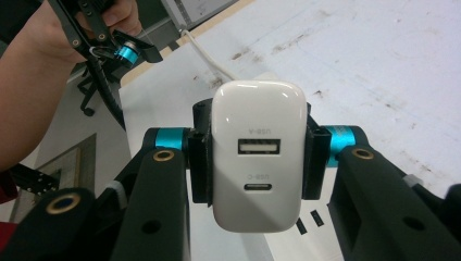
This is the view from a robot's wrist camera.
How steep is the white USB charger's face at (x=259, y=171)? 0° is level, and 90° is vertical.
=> 52°
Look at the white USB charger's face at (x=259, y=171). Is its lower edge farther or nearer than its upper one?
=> farther
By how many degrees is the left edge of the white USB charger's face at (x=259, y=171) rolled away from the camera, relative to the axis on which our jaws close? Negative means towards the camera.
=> 1
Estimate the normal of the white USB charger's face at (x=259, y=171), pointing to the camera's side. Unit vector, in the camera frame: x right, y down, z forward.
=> [0.00, 0.18, -0.98]
